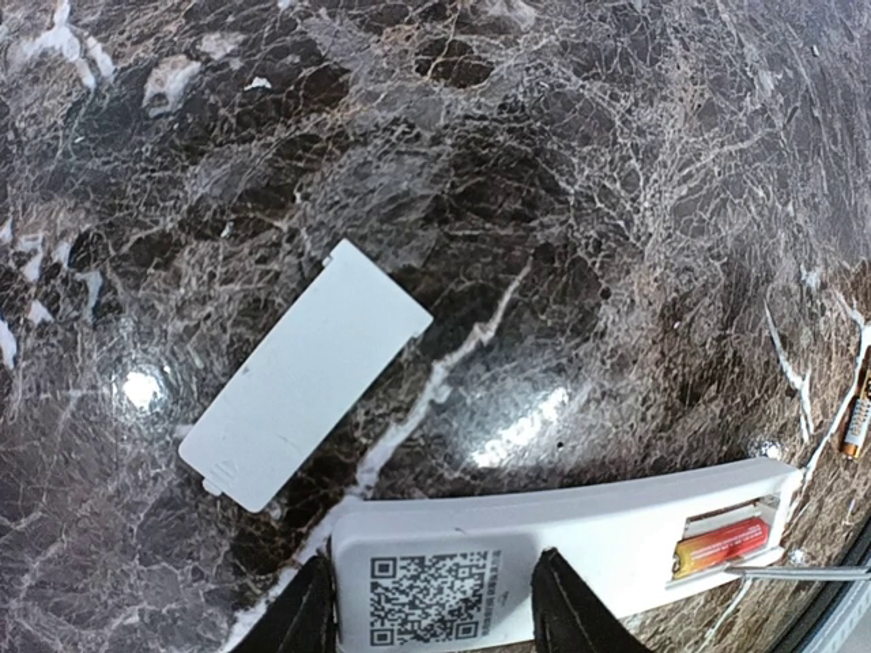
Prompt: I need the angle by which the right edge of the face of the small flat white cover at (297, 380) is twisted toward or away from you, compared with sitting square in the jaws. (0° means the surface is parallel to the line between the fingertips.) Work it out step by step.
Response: Normal (right, down, forward): x=0.25, y=0.04, z=-0.97
Line between the fingertips: x=1.00, y=-0.02, z=0.01
Result: Away by 14°

